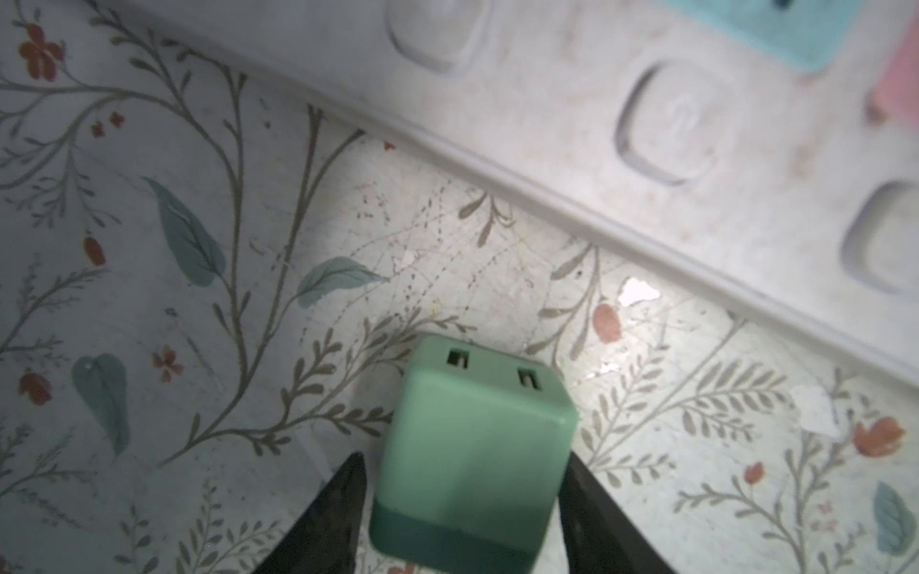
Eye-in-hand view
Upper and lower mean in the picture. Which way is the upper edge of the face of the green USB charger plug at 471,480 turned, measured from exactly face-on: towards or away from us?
towards

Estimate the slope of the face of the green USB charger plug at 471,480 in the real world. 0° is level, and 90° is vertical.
3°

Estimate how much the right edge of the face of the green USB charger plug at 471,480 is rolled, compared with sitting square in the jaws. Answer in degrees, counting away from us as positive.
-3

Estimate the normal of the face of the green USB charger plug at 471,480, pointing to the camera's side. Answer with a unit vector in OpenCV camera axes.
(-0.05, 0.12, -0.99)

